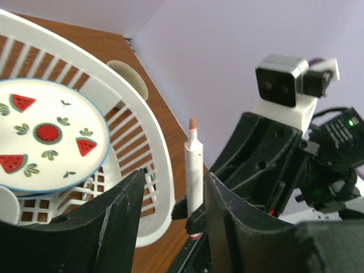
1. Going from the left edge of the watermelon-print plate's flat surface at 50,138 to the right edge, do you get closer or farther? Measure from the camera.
farther
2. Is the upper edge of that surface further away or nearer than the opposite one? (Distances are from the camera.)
further away
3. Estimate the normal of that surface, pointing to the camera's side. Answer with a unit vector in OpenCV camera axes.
[0.54, -0.51, -0.67]
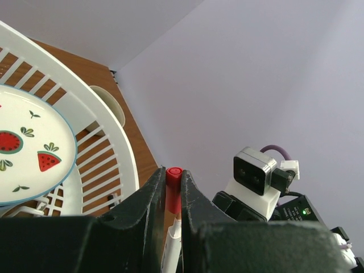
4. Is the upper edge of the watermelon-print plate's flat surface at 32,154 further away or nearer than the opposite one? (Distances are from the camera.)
further away
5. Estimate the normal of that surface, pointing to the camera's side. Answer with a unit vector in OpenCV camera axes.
[0.63, -0.59, -0.50]
